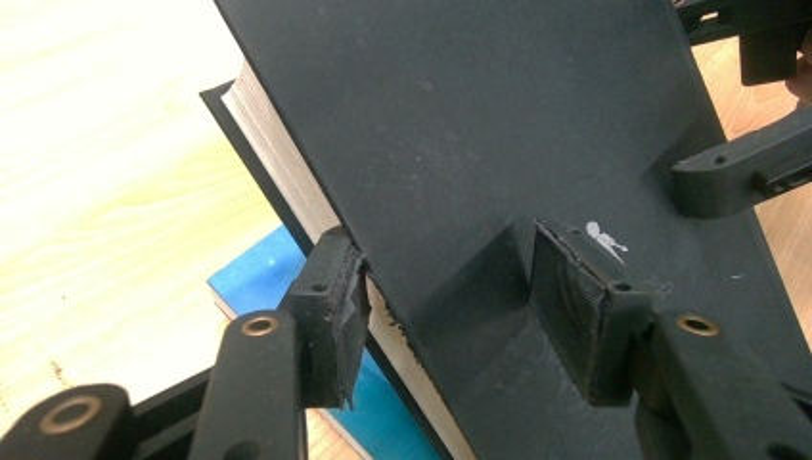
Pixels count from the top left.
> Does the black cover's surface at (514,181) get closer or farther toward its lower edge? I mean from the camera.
Closer.
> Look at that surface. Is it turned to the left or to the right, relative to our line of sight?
To the right.
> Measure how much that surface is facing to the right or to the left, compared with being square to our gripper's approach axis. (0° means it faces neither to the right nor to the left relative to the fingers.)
23° to the right.
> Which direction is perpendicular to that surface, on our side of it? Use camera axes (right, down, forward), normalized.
x=0.36, y=-0.09, z=-0.93
